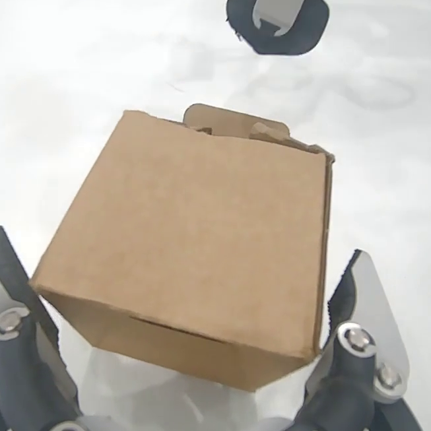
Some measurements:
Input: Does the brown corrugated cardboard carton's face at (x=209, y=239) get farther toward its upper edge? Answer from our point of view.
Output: yes
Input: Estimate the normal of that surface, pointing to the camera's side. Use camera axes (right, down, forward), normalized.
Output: x=0.10, y=-0.60, z=-0.79
